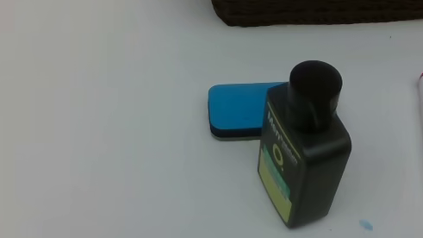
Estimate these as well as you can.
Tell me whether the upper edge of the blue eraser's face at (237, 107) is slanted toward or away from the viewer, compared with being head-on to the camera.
away from the viewer

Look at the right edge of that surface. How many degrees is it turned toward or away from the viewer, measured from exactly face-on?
away from the viewer by 4°

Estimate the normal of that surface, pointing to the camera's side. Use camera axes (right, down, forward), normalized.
x=0.02, y=-0.55, z=-0.84

